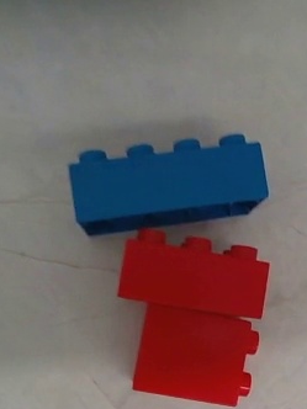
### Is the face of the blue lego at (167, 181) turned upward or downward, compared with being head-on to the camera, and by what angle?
16 deg up

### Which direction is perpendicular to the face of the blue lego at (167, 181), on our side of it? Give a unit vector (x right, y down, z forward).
x=0.02, y=-0.23, z=-0.97

